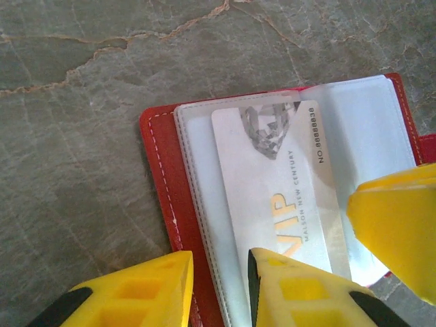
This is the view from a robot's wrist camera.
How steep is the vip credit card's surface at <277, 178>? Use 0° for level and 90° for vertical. 2°.
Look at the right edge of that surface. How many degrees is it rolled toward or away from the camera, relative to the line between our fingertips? 25° away from the camera.
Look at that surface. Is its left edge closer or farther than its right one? Closer.
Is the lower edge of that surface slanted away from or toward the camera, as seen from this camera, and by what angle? 4° toward the camera.
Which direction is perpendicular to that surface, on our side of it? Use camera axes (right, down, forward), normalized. x=0.41, y=-0.10, z=-0.90
